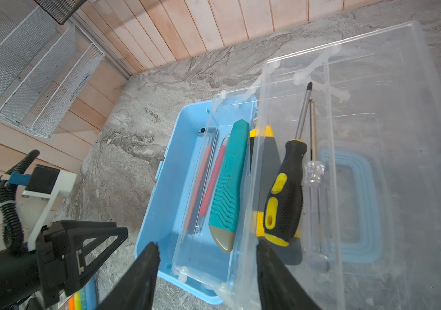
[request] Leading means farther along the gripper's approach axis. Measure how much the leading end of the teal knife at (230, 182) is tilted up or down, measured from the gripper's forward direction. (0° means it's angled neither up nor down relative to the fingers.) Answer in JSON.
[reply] {"direction": "up", "degrees": 37}
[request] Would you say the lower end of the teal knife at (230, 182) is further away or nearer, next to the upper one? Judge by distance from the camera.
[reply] nearer
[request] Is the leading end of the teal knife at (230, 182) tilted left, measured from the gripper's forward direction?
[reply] no
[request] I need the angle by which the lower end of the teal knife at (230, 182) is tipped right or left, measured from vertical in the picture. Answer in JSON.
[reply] {"direction": "left", "degrees": 10}
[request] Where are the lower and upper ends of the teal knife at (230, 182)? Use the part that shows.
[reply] (217, 250) and (241, 119)
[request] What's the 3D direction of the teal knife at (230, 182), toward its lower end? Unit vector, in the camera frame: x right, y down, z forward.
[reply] [-0.20, 0.88, -0.43]
